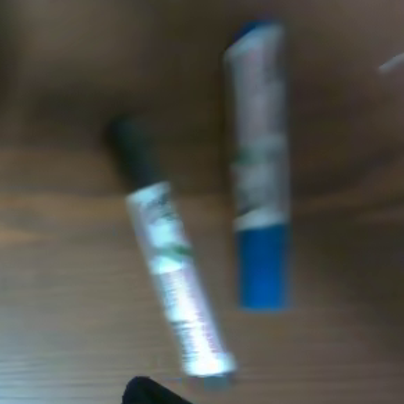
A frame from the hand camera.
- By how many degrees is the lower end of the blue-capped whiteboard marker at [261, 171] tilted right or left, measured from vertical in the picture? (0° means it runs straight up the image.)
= Right by 2°.
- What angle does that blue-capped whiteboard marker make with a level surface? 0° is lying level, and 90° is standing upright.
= 0°.
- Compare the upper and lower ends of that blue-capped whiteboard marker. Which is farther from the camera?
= The upper end.
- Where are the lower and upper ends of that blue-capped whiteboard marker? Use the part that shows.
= [266, 310] and [255, 22]
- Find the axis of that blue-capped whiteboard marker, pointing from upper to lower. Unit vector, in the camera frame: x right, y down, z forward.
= (0.05, 0.99, -0.13)
